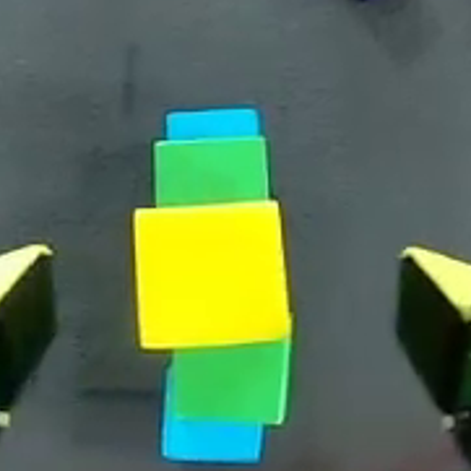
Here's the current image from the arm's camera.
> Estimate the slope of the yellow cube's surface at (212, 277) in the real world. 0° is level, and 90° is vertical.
3 degrees
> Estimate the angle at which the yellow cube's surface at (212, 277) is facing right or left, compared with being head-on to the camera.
right by 1 degree
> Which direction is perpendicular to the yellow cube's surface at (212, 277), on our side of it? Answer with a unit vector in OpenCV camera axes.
x=0.06, y=-0.05, z=-1.00
